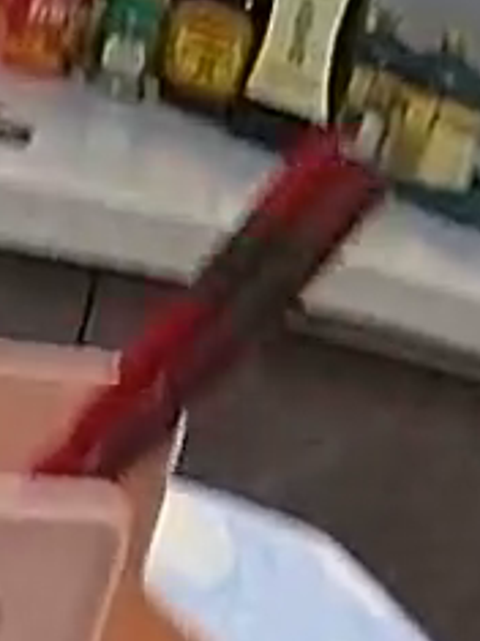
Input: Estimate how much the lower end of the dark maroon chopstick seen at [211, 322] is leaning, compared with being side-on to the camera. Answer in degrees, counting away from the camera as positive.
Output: 0
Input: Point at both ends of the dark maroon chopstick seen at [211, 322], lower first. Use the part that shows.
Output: [59, 492] and [359, 154]
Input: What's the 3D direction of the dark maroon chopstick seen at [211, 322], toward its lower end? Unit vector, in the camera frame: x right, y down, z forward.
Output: (-0.67, 0.74, -0.01)
